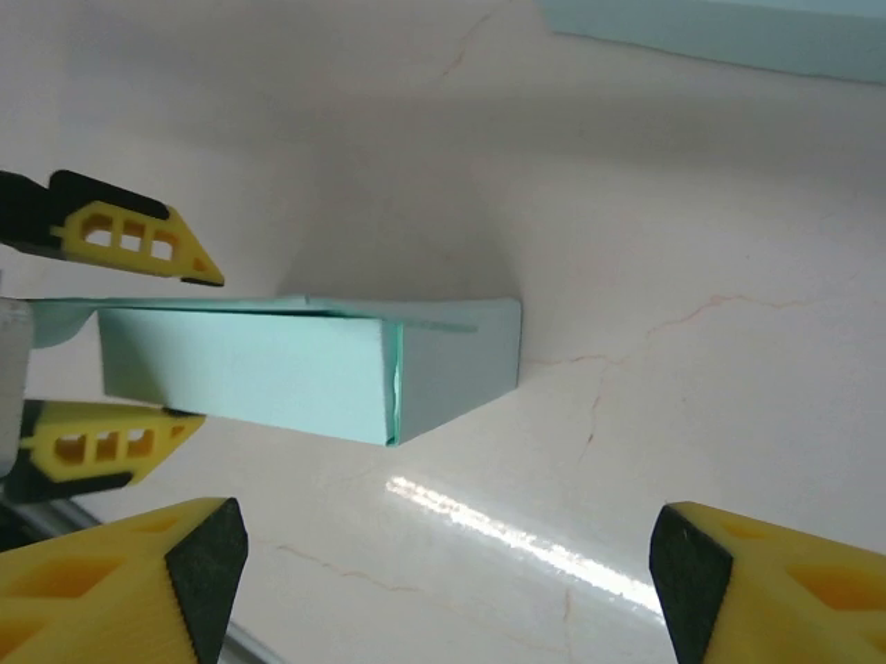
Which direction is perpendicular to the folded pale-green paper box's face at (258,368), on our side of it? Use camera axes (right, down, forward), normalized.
[-0.46, 0.20, -0.87]
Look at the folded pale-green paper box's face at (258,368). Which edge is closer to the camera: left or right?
right
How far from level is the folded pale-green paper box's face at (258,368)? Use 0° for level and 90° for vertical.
11°
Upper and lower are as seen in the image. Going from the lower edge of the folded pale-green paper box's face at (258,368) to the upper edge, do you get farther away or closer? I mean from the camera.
closer
